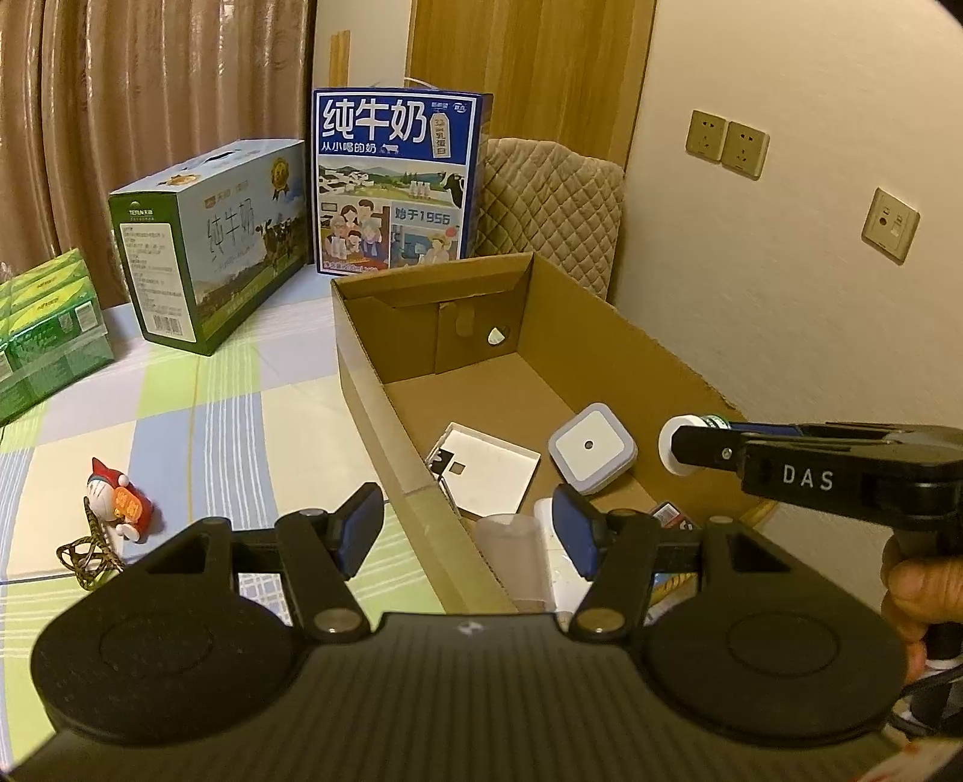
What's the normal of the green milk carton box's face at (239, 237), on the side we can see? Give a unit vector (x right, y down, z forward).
[0.98, 0.19, -0.05]
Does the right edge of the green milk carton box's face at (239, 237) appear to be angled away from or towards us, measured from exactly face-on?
away from us
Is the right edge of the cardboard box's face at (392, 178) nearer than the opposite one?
yes
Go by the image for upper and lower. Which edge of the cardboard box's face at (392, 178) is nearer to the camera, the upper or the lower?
the upper edge
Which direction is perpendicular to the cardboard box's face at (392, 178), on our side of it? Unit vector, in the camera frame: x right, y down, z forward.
[-0.17, 0.62, -0.77]
